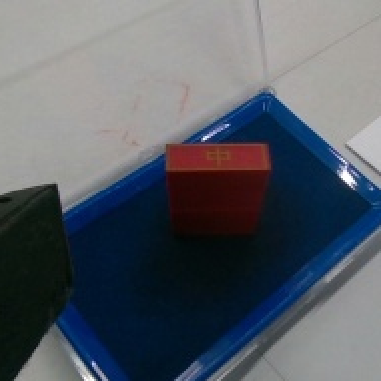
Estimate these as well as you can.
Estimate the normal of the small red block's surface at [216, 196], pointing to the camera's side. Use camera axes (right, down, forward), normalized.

x=0.00, y=0.82, z=-0.57

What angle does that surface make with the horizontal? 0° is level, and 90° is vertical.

88°

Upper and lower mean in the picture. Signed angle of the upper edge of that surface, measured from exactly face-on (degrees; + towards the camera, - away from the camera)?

56

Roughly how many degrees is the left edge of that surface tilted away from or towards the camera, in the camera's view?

towards the camera by 3°

